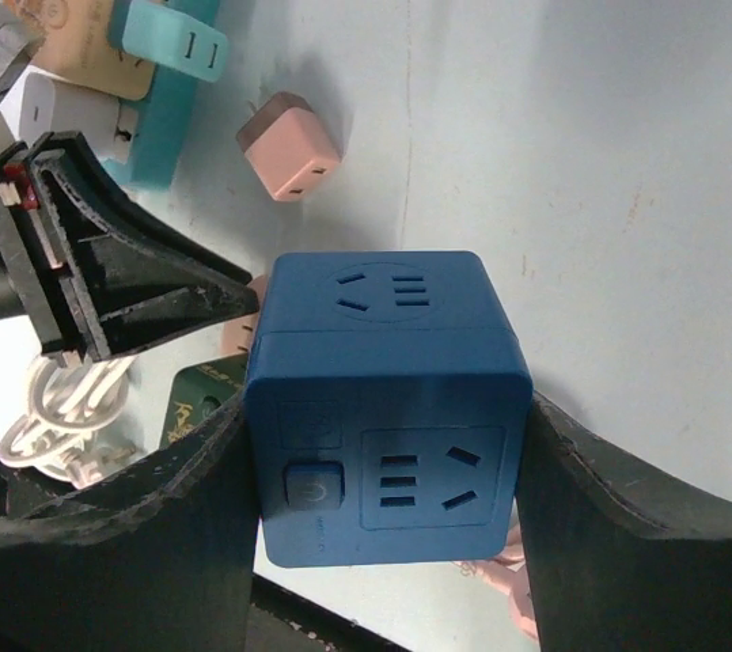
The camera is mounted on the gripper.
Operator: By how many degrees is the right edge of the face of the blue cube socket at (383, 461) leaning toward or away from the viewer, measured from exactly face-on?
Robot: away from the viewer by 3°
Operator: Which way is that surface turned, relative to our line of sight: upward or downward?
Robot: downward
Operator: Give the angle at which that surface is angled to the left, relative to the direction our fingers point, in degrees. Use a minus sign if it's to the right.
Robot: -4
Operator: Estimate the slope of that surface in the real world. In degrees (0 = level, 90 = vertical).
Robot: 36°
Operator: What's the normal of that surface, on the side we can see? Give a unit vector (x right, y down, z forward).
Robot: [0.02, 0.48, -0.88]
